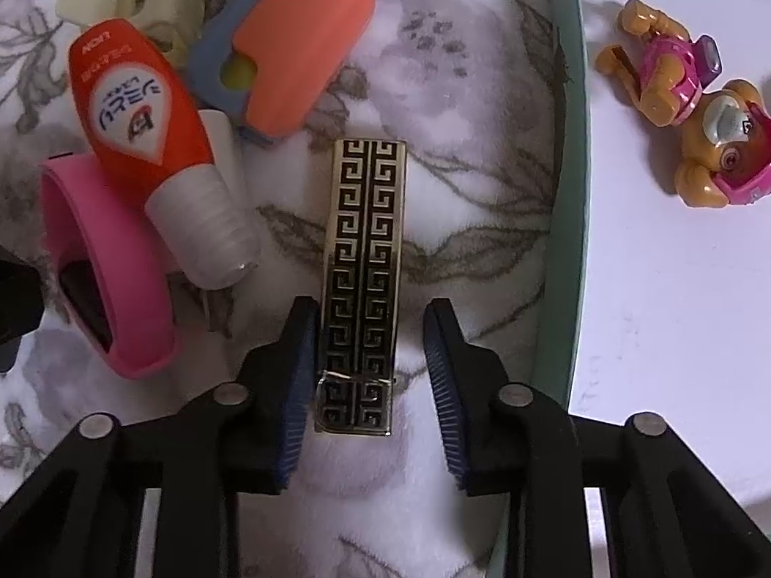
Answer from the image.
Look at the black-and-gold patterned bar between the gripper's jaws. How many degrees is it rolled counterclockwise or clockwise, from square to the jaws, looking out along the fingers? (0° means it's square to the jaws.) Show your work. Ends: upper (x=368, y=138); lower (x=352, y=435)
Axis, lower to upper (right, down, forward): x=0.05, y=-1.00, z=0.03
Fingers: x=-0.04, y=-0.46, z=0.89
Result: clockwise by 3°
